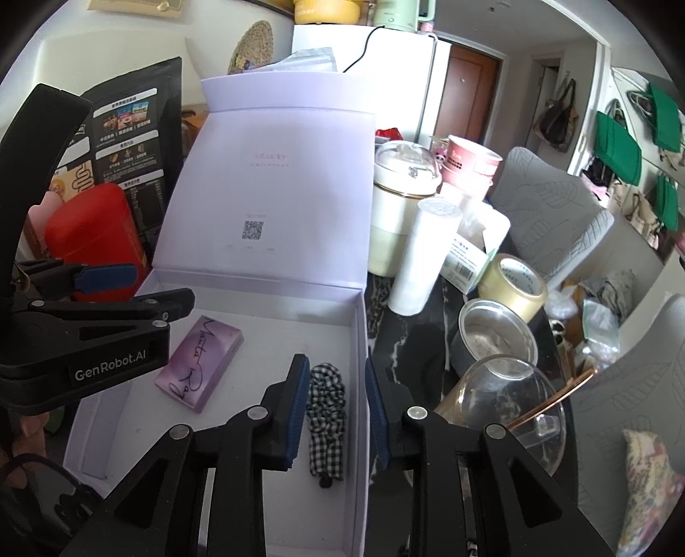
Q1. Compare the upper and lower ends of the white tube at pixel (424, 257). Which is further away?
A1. The lower end

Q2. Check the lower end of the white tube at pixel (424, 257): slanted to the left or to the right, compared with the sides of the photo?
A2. To the left

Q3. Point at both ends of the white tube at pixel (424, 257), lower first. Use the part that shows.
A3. (402, 315) and (444, 199)

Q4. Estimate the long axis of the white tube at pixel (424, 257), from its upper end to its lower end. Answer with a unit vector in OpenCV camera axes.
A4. x=-0.11, y=0.75, z=0.66

